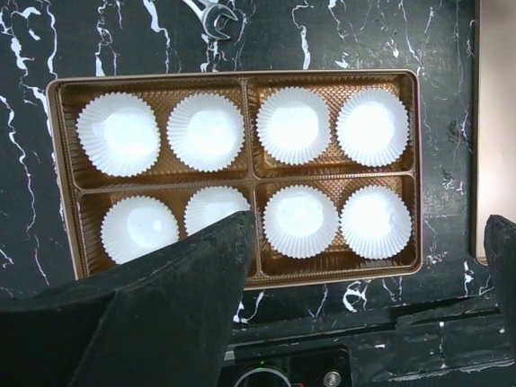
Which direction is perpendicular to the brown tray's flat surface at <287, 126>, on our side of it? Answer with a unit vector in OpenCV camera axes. (-0.17, 0.19, -0.97)
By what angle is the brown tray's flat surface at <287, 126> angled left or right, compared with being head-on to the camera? left by 6°
